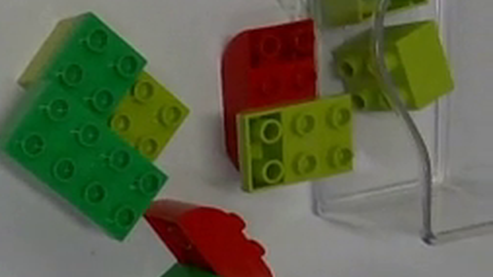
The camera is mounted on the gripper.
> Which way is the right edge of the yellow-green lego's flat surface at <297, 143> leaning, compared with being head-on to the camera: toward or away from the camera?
Away
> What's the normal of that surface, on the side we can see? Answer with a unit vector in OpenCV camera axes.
[0.54, 0.04, -0.84]
